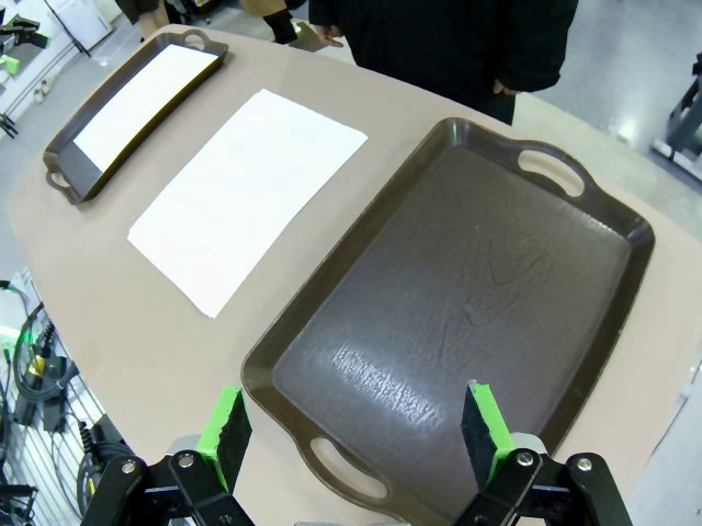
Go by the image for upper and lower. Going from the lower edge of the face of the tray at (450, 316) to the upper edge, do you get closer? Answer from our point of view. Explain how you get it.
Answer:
Normal (right, down, forward): x=-0.19, y=-0.41, z=-0.89
Result: no
